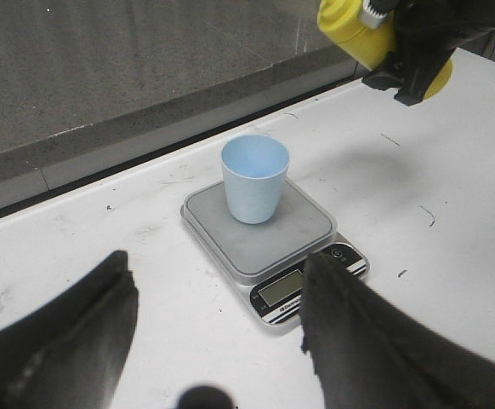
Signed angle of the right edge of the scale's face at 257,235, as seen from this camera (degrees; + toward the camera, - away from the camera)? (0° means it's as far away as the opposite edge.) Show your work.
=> Normal (right, down, forward): [0.04, -0.70, -0.72]
Result: -5
